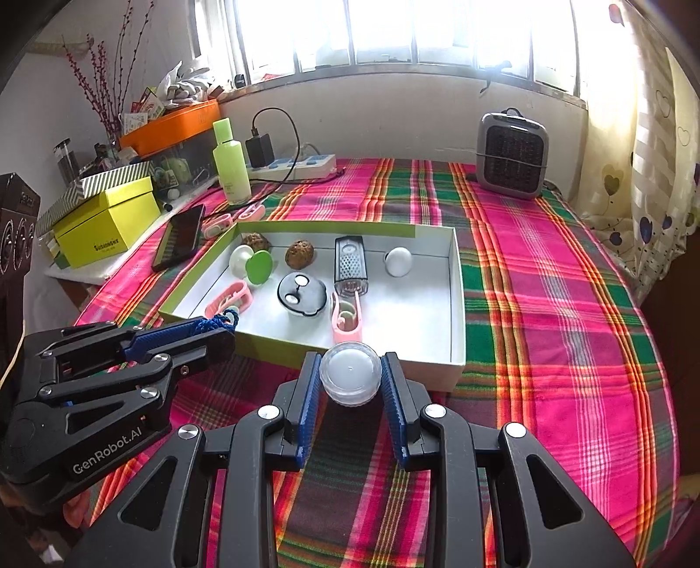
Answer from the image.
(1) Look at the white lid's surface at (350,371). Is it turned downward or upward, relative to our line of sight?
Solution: up
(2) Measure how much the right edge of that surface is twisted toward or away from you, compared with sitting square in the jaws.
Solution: 8 degrees toward
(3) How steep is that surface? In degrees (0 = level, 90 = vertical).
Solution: 19 degrees
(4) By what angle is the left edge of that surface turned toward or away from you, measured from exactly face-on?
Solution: 7 degrees away
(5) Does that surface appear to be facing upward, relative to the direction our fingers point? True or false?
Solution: true
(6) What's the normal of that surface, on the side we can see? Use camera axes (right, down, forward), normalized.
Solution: [-0.12, -0.48, -0.87]
